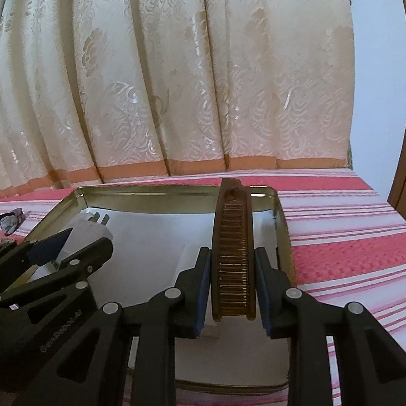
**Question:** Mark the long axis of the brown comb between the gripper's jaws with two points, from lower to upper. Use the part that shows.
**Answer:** (231,321) and (233,178)

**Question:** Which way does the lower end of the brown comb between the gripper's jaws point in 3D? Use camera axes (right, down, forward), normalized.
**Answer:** [-0.10, 0.76, -0.64]

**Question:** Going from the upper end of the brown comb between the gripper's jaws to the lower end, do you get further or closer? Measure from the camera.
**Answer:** closer

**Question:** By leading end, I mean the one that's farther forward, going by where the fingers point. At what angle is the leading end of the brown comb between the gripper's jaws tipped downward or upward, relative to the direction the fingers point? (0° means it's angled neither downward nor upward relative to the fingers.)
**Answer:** upward by 34°

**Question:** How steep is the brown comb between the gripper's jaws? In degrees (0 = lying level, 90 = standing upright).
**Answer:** 17°

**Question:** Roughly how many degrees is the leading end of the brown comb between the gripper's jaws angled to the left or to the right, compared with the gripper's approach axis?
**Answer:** to the right by 1°

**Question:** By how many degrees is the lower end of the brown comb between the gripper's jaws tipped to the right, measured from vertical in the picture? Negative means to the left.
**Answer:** -1

